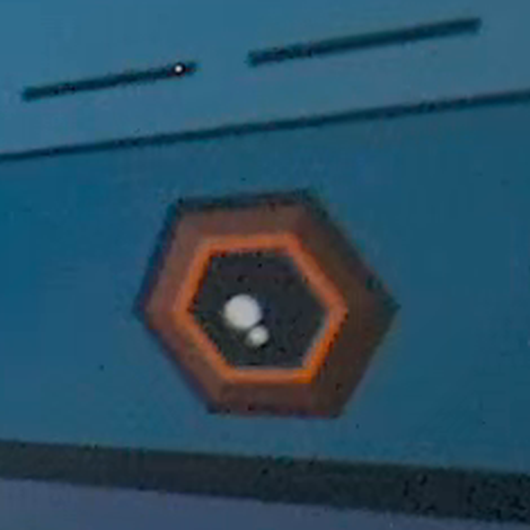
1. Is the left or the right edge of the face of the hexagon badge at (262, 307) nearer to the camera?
right
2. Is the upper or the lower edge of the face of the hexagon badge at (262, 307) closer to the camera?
upper
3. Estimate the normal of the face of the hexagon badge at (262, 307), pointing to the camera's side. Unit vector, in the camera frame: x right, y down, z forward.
(-0.59, 0.51, -0.62)
